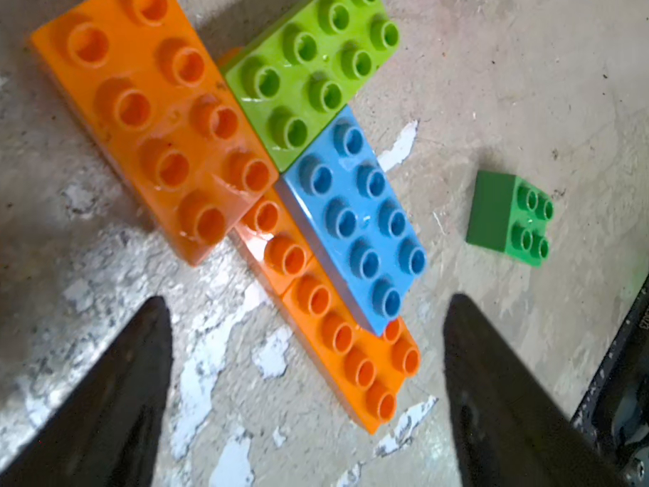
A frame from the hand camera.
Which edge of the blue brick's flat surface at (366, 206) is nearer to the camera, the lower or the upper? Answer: Upper.
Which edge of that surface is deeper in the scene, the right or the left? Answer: Right.
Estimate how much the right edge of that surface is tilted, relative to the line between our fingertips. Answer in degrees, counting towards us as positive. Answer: -37
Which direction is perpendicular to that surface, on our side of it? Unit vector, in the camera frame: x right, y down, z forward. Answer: x=0.62, y=0.19, z=-0.76
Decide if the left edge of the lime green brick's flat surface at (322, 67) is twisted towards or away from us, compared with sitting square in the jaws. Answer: Towards.
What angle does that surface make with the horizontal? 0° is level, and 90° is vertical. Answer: 2°.
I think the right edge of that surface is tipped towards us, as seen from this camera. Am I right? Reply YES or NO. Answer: NO
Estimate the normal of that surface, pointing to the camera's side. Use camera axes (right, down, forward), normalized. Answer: x=0.61, y=0.22, z=-0.76
